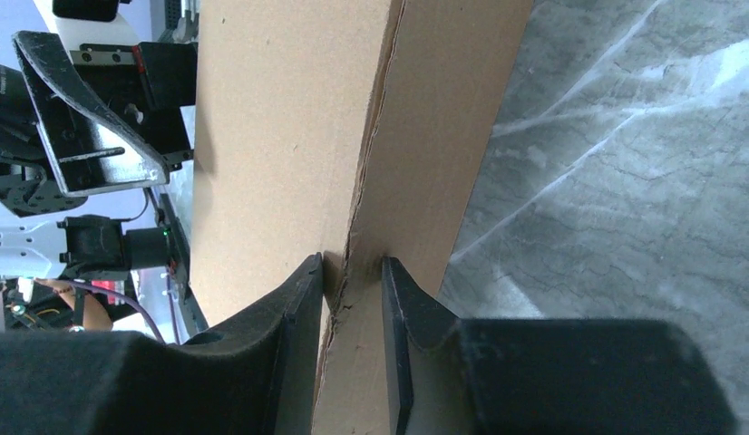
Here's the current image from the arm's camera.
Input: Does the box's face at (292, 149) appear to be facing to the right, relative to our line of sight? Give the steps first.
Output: Normal (right, down, forward): x=-0.78, y=0.07, z=-0.62
Result: no
